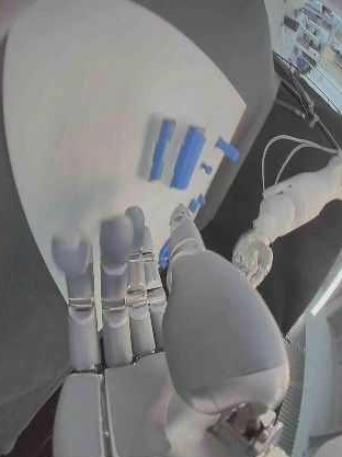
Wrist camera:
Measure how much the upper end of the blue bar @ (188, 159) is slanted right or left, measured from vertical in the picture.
Right by 20 deg.
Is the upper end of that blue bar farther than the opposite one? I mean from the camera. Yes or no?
No.
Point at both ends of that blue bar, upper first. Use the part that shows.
(199, 130) and (177, 188)
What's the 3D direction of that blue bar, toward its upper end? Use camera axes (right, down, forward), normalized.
[0.31, -0.69, -0.65]
